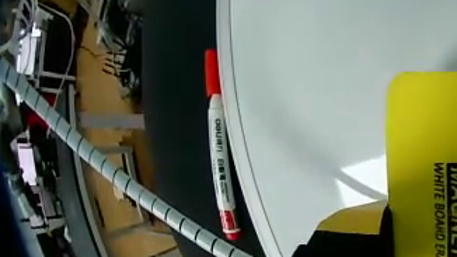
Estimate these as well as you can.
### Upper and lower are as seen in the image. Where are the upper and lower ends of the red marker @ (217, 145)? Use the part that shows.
(214, 48) and (235, 240)

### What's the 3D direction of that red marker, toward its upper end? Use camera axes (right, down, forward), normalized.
[-0.06, -1.00, -0.02]

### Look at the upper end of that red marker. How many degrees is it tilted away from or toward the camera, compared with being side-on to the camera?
Toward by 4 degrees

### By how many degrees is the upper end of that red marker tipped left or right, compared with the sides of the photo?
Left by 6 degrees

